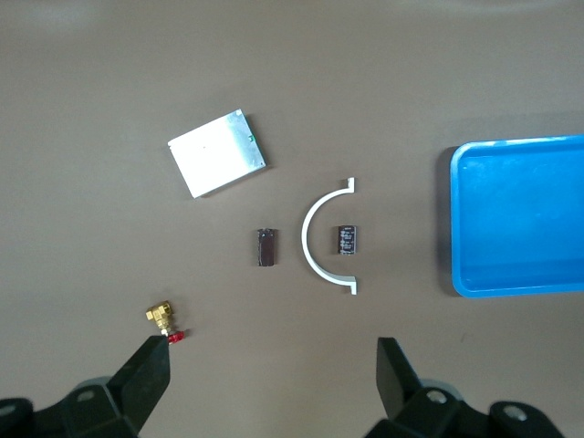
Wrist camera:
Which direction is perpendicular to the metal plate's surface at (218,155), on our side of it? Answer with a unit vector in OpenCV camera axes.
x=0.00, y=0.12, z=-0.99
